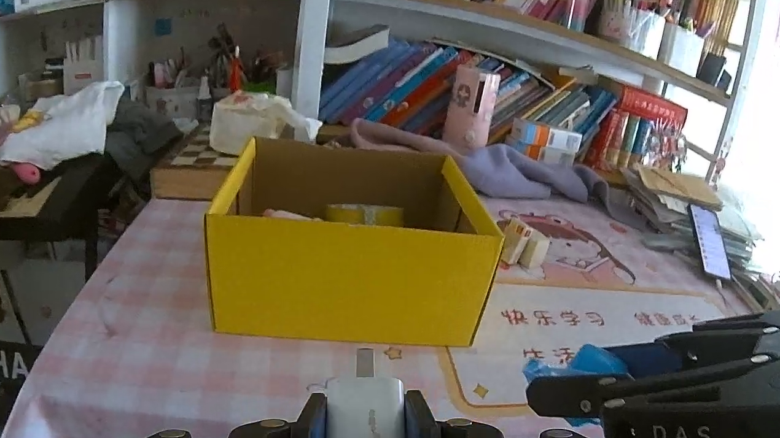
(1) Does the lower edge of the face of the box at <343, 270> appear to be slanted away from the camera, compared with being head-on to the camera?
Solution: yes
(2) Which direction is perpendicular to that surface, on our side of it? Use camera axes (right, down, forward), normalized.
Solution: [0.10, 0.46, -0.88]
